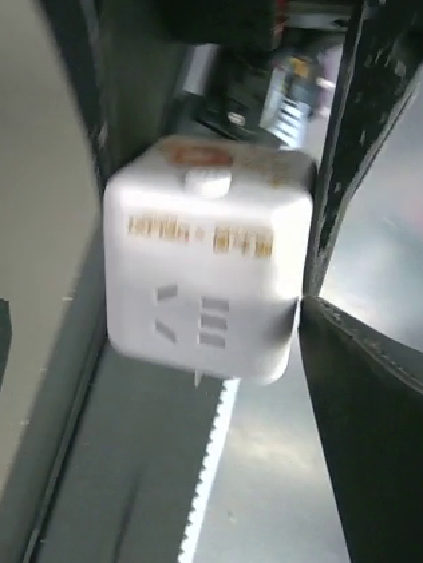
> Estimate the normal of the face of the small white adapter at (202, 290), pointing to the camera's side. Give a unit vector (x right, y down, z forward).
x=-0.23, y=0.49, z=-0.84
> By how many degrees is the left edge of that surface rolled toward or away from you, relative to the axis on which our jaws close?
18 degrees away from me
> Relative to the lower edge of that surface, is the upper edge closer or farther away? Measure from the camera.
closer
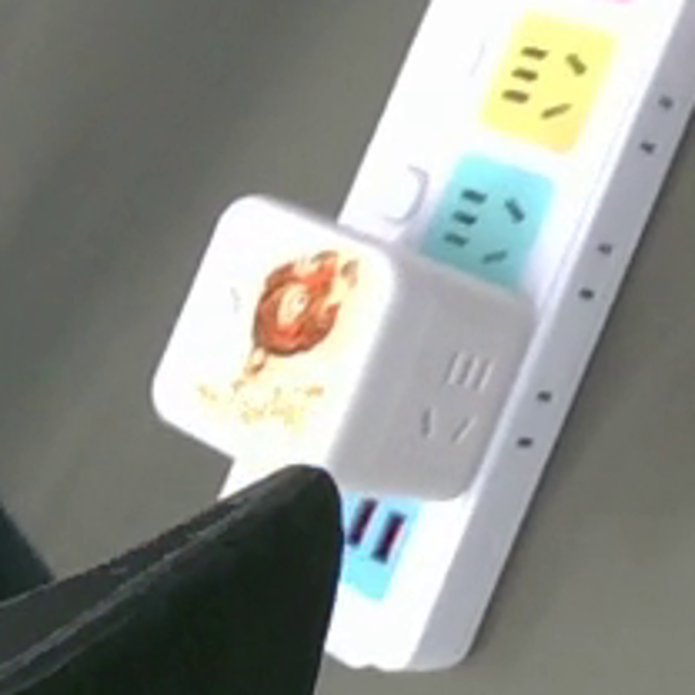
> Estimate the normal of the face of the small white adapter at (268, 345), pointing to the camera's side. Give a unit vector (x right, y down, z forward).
x=-0.62, y=-0.17, z=-0.77
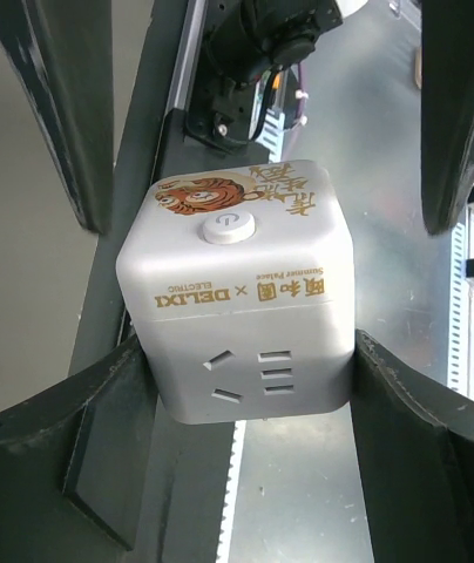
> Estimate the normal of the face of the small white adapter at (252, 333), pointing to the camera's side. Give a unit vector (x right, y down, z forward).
x=-0.04, y=0.58, z=-0.81
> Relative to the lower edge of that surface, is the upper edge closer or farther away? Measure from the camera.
closer
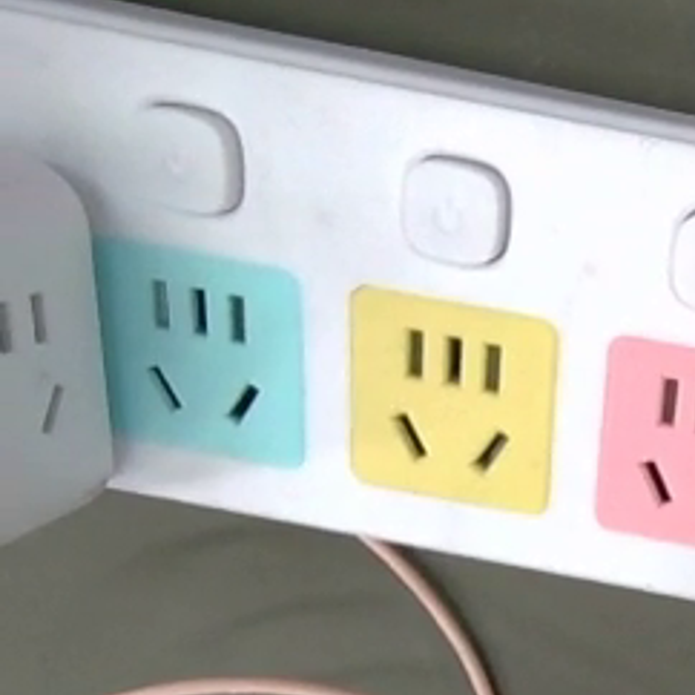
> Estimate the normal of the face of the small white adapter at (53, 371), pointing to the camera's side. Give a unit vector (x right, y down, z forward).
x=0.89, y=0.12, z=-0.43
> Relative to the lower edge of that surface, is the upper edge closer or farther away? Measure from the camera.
closer
